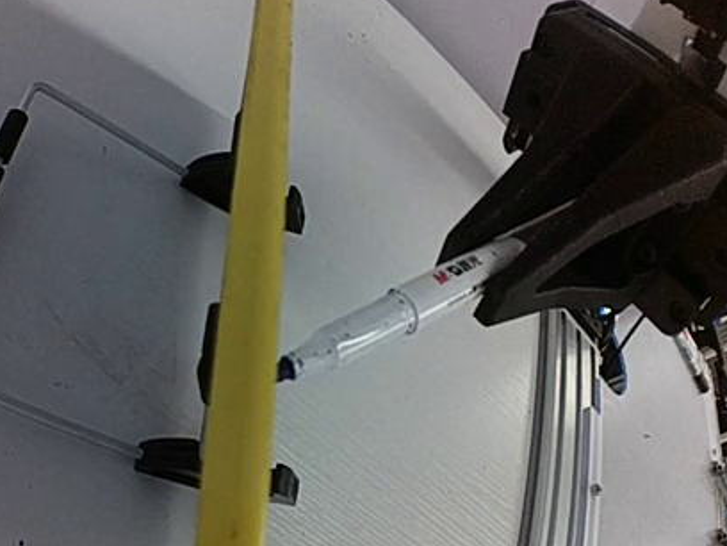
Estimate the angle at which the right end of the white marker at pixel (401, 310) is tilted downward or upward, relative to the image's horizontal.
29 degrees up
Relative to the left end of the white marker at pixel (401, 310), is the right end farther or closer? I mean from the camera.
farther
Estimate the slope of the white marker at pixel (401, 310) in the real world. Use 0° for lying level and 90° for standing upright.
19 degrees
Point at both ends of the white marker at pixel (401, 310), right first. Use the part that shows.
(523, 242) and (279, 375)
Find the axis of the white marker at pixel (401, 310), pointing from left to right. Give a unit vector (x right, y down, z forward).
[0.75, -0.35, 0.56]
